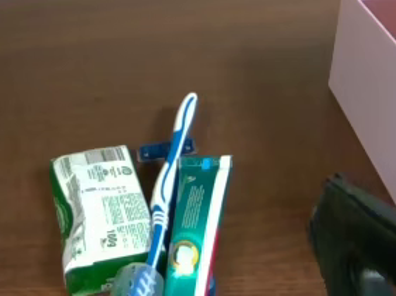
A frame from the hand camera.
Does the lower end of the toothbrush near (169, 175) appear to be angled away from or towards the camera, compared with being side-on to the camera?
towards the camera
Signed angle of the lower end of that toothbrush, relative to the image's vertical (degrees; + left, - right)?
14
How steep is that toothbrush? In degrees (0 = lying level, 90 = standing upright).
2 degrees
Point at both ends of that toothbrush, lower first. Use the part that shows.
(147, 266) and (189, 92)
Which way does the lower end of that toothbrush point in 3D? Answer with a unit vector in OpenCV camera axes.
[-0.14, 0.66, -0.74]
